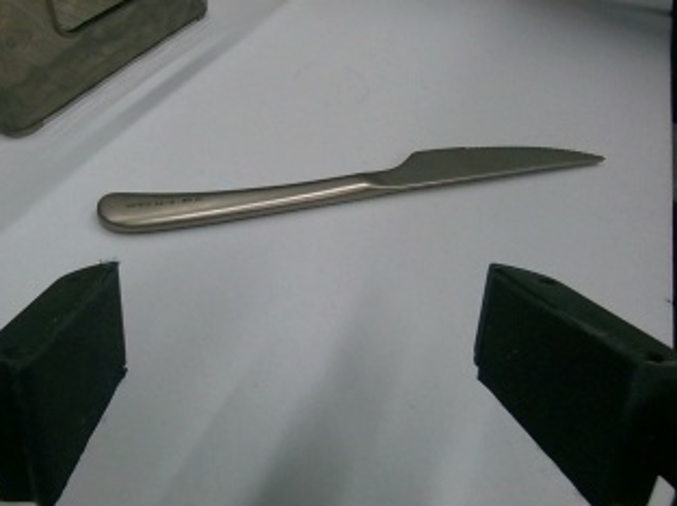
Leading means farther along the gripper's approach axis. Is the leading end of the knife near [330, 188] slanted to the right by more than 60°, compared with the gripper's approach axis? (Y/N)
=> Y
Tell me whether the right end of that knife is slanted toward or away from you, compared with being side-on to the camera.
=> Away
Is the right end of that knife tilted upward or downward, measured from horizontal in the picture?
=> Up
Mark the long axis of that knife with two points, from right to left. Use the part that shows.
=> [601, 144] and [100, 226]
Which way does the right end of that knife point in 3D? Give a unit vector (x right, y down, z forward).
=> [0.90, -0.18, 0.39]
